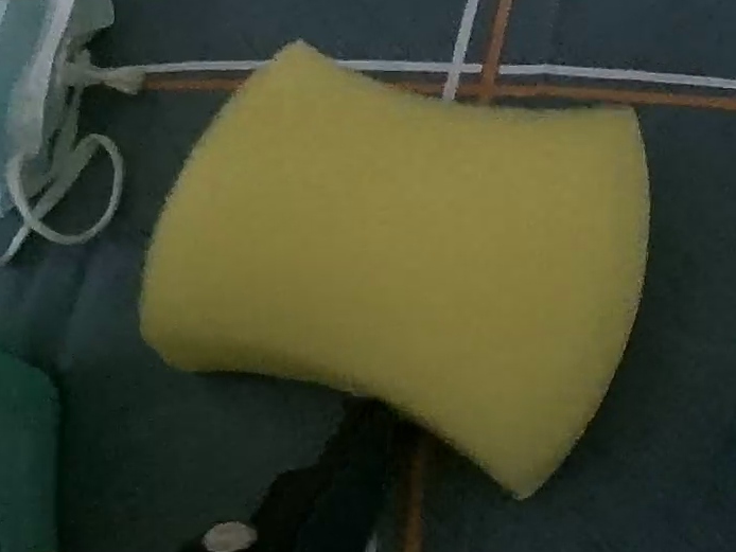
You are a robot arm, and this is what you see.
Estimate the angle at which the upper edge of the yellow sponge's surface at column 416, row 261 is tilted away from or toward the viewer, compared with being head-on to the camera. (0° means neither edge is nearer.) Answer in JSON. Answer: {"direction": "away", "degrees": 22}
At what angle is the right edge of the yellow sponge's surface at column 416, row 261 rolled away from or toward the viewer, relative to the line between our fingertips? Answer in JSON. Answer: {"direction": "away", "degrees": 1}
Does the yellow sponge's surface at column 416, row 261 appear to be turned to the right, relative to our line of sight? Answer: no
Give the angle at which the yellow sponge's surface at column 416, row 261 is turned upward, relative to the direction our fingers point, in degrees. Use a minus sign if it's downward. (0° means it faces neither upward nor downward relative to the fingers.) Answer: 38
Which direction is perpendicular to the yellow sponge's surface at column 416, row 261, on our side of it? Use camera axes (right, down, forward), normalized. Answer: x=-0.25, y=-0.34, z=-0.90
